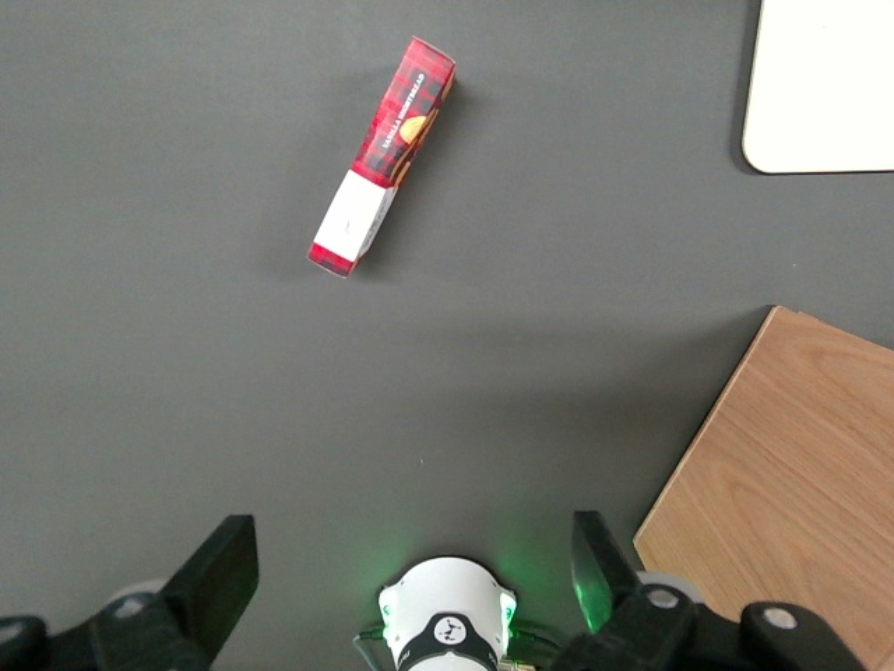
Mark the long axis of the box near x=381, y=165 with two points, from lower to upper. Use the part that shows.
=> x=331, y=271 and x=435, y=49
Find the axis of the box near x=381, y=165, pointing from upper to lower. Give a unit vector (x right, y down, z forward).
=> (-0.47, 0.84, 0.29)
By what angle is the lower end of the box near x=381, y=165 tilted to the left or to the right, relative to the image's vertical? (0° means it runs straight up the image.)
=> Left by 25°.
